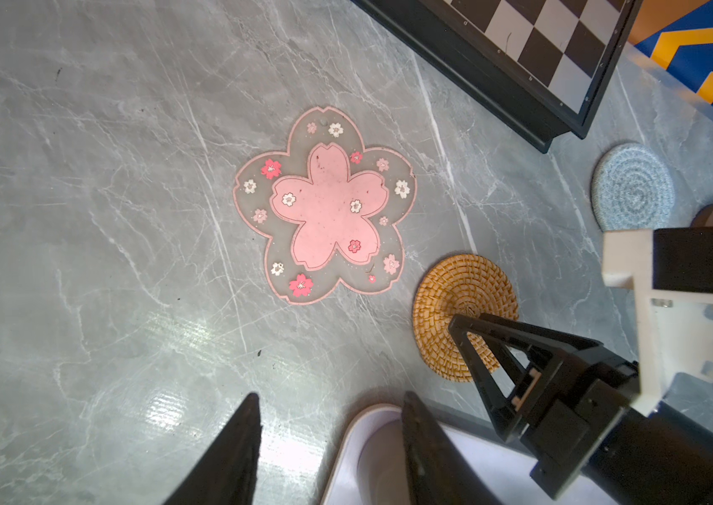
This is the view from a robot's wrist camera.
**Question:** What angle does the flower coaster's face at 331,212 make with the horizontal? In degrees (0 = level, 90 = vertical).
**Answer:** 0°

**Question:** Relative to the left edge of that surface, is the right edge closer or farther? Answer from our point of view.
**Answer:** farther

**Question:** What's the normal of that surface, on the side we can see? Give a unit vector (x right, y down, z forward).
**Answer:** [0.28, -0.01, -0.96]

